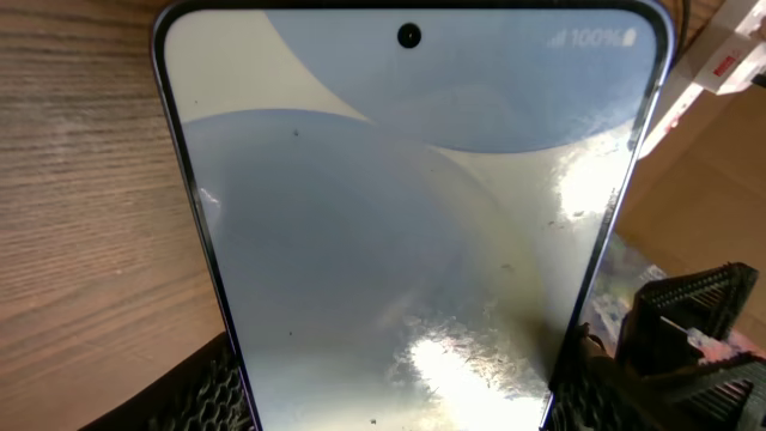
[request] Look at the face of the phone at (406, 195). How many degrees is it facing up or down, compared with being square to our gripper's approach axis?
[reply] down by 2 degrees
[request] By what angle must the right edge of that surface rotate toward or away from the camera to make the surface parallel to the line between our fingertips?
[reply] turn it away from the camera by 2 degrees
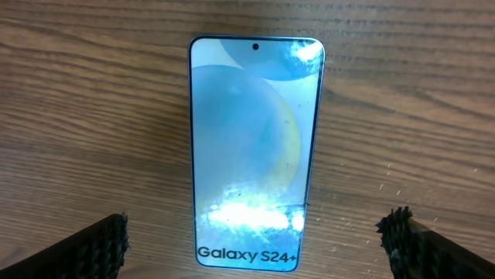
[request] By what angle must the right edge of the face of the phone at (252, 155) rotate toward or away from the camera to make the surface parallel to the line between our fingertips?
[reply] turn it away from the camera by 4 degrees
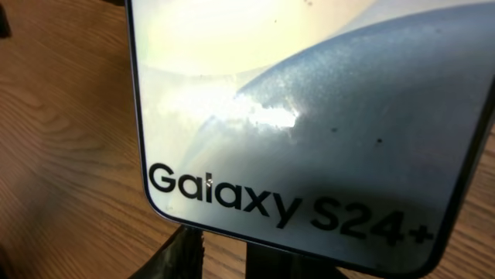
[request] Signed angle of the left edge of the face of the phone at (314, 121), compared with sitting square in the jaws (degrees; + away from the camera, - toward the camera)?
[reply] 18
